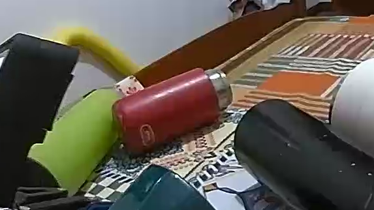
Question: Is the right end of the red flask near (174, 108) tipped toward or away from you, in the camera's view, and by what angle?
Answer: Away by 14°.

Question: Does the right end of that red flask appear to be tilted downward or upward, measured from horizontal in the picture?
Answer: Up.

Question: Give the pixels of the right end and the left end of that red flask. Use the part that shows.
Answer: (229, 83) and (119, 133)

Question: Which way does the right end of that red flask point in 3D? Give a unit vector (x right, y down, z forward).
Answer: [0.89, -0.38, 0.27]

